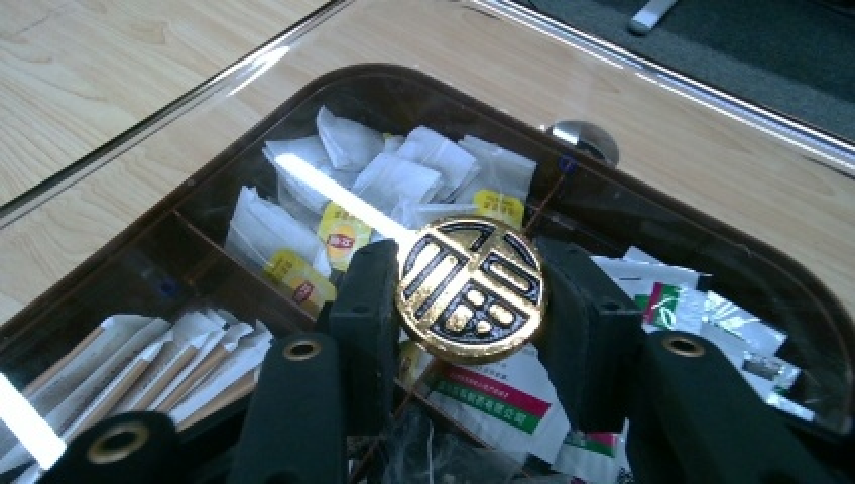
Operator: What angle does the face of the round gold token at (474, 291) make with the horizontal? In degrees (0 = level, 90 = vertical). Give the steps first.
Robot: Normal (right, down, forward): (-0.07, -0.54, -0.84)
Up: (0.03, -0.50, -0.86)
Result: 6°
